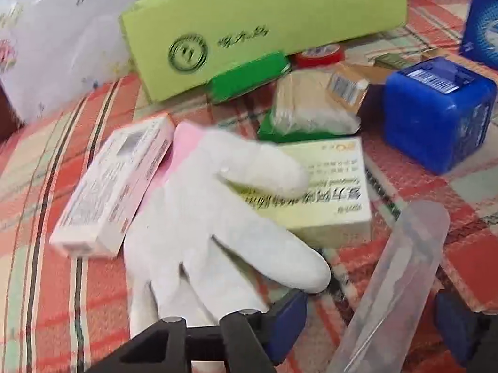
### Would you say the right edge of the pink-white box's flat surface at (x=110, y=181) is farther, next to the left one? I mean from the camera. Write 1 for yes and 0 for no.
0

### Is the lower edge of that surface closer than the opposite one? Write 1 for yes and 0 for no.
1

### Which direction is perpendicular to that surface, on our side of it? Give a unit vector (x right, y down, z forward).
(-0.42, -0.65, -0.64)

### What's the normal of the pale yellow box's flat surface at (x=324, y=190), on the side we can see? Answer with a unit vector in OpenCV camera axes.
(-0.24, -0.68, -0.69)

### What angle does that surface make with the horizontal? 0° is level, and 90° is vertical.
1°.

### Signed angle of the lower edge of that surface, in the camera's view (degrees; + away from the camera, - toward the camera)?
-43

